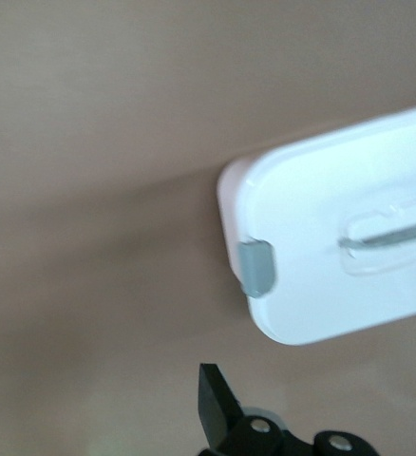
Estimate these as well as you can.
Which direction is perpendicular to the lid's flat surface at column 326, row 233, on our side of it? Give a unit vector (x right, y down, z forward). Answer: (0.33, 0.29, -0.90)
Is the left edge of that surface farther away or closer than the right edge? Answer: closer
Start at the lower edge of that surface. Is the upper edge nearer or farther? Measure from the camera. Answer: nearer
